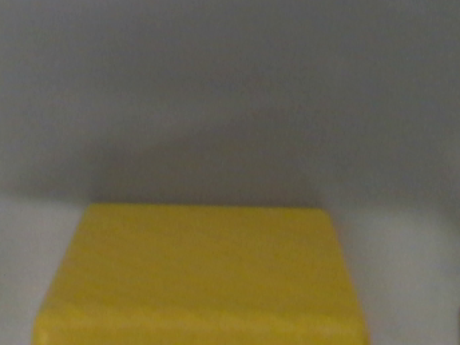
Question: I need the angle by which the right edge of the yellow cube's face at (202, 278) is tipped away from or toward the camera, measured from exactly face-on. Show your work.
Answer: Normal (right, down, forward): [0.03, -0.95, -0.30]
Result: 4 degrees away from the camera.

